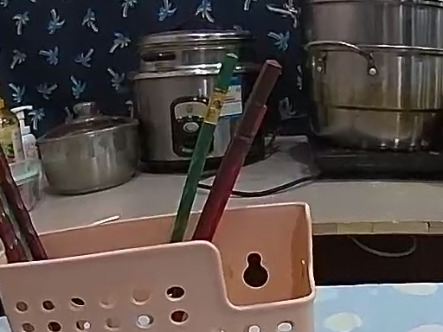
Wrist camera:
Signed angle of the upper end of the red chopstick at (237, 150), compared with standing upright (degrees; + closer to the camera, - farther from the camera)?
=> 13
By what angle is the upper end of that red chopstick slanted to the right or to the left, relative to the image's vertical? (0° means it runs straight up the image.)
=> to the right by 22 degrees
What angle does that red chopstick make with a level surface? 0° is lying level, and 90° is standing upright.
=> 62 degrees
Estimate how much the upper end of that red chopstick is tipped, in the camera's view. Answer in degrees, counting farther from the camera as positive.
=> -22
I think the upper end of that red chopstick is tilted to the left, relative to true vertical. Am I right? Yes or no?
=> no
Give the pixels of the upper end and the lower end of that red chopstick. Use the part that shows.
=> (276, 60) and (201, 243)
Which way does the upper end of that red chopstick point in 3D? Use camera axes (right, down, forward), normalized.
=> [0.32, -0.86, -0.39]
